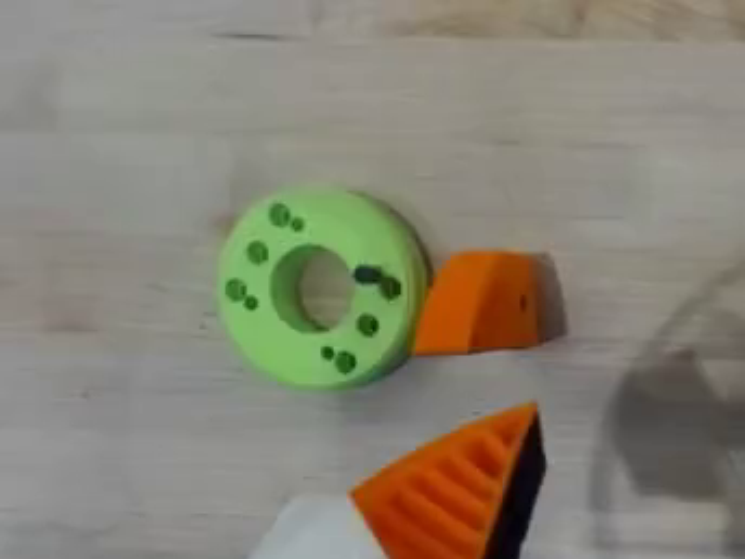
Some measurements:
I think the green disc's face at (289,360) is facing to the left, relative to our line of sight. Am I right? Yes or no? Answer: Yes
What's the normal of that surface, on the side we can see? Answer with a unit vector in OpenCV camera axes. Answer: (-0.44, -0.04, -0.90)
